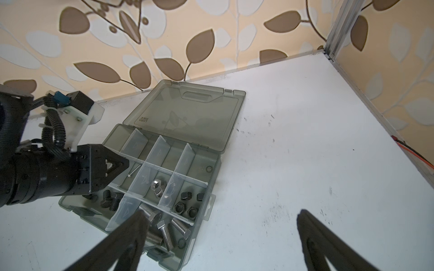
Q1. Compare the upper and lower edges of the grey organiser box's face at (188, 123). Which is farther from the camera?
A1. Upper.

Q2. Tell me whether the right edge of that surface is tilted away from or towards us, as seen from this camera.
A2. Towards.

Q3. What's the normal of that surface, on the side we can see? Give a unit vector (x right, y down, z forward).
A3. (-0.17, -0.50, -0.85)

